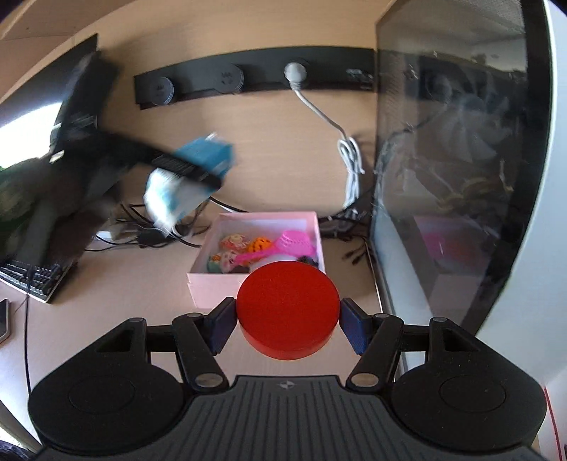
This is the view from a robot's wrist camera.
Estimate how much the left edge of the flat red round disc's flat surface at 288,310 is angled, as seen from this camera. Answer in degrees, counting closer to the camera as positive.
-2
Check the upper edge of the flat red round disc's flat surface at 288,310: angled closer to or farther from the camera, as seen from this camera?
farther from the camera
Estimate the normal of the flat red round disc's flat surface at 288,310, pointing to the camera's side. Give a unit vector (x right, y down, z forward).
(-0.04, -0.64, -0.77)
